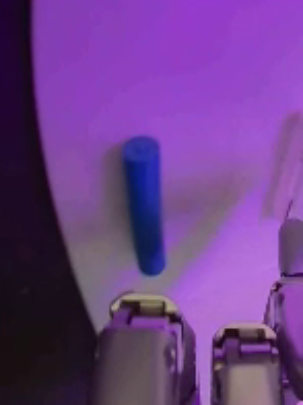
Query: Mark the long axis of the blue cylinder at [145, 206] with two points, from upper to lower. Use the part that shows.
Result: [140, 136] and [154, 275]
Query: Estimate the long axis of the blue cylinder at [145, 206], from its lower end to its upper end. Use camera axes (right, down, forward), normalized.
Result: [-0.10, -0.80, -0.59]
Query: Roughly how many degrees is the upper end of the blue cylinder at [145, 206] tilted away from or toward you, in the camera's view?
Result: 38 degrees toward me
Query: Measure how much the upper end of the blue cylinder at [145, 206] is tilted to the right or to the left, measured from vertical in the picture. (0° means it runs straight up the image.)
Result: 6 degrees to the left
